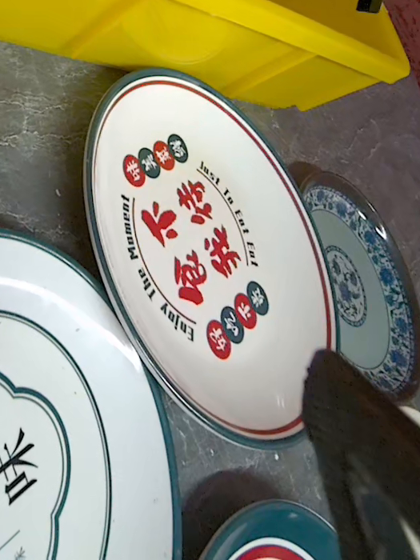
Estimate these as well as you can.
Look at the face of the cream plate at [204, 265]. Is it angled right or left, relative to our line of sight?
right

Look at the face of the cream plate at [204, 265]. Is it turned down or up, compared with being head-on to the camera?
up

